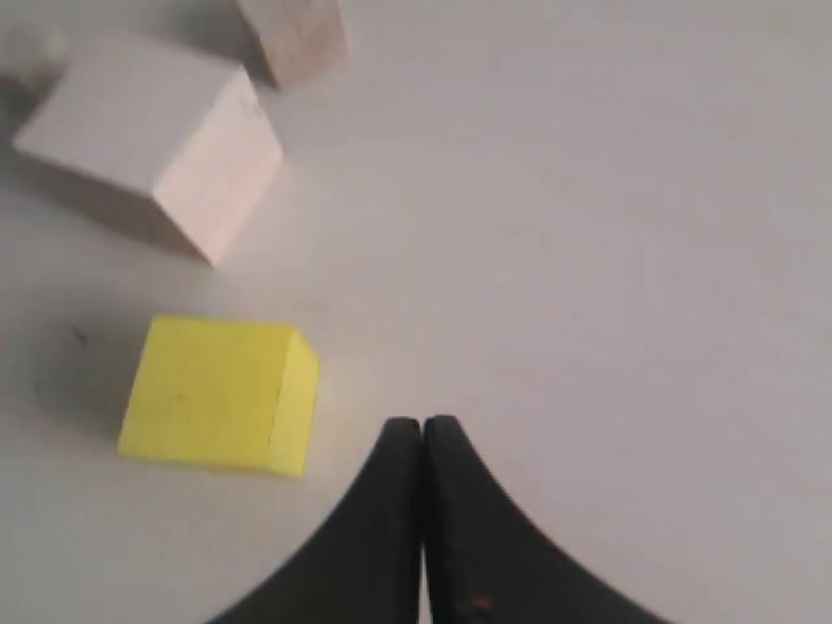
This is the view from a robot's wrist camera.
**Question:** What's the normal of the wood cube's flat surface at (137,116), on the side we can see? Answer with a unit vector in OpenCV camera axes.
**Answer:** [-0.06, -0.40, -0.92]

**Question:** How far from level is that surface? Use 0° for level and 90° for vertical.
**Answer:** 0 degrees

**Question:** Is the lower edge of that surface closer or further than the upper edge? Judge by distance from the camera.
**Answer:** Closer

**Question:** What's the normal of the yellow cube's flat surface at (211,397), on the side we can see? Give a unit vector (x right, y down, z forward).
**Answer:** [-0.08, -0.38, -0.92]

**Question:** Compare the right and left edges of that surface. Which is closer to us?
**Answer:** Right

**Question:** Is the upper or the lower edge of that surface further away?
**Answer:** Upper

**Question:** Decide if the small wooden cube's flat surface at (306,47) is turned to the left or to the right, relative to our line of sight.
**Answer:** Right

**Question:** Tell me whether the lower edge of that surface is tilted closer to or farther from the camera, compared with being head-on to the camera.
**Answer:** Farther

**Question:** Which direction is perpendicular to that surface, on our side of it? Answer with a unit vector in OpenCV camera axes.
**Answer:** [0.46, 0.83, -0.32]

